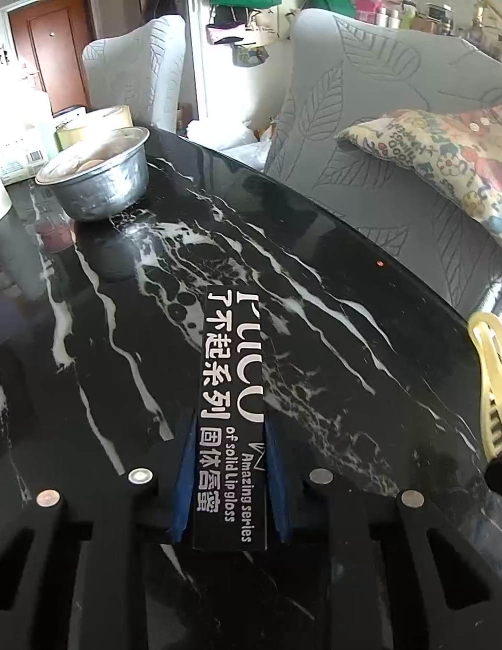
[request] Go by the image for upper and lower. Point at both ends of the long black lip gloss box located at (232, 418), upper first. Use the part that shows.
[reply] (234, 284) and (229, 551)
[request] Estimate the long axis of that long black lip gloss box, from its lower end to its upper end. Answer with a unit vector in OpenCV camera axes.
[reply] (-0.02, -0.79, 0.61)
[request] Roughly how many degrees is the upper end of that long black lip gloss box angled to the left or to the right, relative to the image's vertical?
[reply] right by 1 deg
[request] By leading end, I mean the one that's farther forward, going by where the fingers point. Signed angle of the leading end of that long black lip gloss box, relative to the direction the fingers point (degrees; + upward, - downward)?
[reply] 40
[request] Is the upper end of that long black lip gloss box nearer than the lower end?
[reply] no
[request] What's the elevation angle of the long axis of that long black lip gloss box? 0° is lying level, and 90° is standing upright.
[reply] 2 deg
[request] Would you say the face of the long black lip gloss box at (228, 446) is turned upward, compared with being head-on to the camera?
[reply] yes
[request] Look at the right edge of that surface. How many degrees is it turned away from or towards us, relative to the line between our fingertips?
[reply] towards by 2 deg
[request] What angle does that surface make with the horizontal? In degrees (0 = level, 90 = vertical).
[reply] 2 deg
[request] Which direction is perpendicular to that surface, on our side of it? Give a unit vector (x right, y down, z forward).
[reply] (0.04, -0.60, -0.80)
